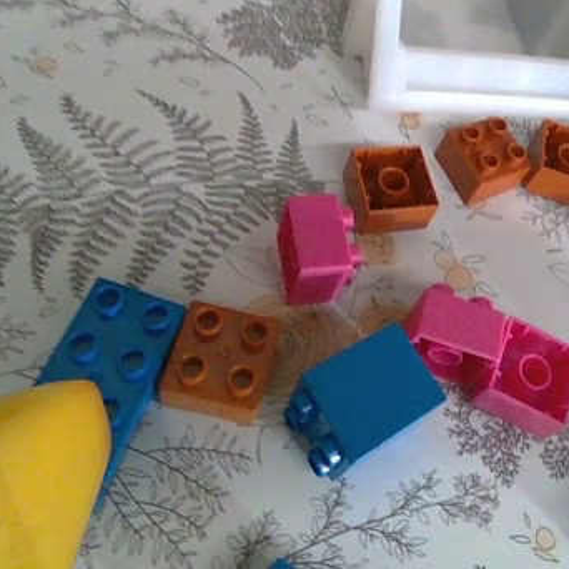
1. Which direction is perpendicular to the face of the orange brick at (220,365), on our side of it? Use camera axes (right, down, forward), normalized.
[0.11, -0.38, -0.92]
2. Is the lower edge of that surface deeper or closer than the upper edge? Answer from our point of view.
closer
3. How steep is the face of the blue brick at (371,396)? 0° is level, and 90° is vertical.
2 degrees
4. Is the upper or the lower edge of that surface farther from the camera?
upper
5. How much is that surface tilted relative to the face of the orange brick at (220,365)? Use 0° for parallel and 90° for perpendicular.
3 degrees
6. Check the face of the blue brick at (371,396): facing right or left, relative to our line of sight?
right
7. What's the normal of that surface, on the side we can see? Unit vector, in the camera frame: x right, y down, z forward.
[0.10, -0.43, -0.90]
